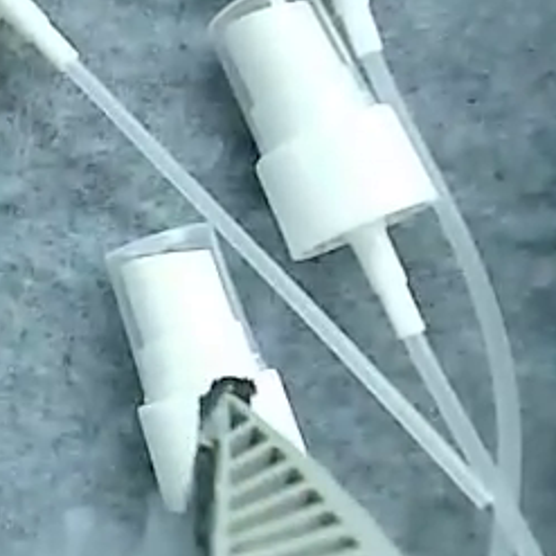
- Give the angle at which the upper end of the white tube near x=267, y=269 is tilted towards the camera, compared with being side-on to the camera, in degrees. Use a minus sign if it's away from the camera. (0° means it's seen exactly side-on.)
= 2
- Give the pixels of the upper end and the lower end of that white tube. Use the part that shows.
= x=69, y=62 and x=491, y=502
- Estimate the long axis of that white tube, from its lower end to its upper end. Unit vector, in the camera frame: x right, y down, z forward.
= x=-0.67, y=-0.74, z=-0.04
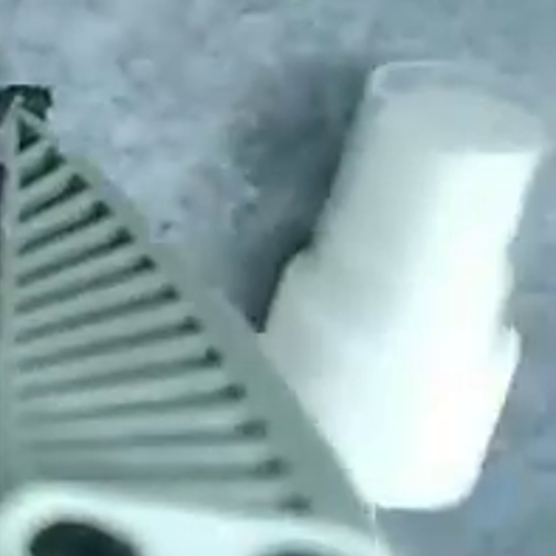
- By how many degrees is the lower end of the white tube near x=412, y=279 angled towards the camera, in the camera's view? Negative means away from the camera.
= -18
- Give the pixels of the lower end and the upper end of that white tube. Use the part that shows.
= x=366, y=500 and x=456, y=64
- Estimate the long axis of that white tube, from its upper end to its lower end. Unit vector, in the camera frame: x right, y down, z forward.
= x=-0.20, y=0.93, z=0.32
